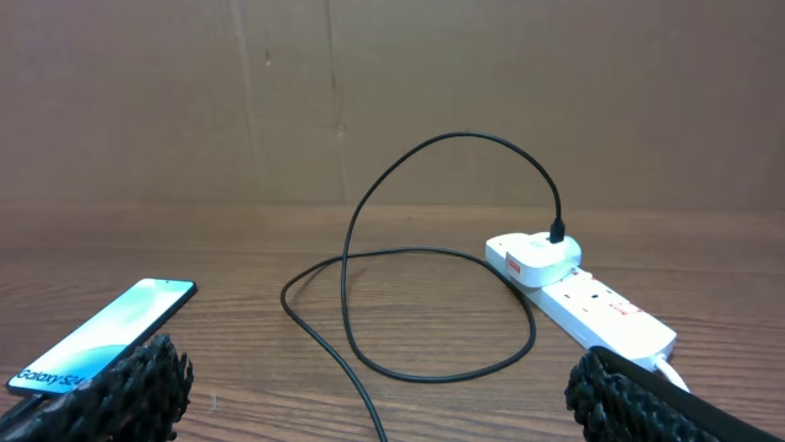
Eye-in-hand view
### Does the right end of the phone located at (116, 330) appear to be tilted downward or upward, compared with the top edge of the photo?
upward

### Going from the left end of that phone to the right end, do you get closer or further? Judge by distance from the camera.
further

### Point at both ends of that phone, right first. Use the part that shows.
(189, 276) and (20, 400)

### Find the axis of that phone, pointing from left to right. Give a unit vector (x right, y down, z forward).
[0.32, -0.43, 0.84]

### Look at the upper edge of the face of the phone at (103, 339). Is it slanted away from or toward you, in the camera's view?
away from me

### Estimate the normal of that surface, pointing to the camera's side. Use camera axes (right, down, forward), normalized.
[-0.05, -0.90, -0.44]

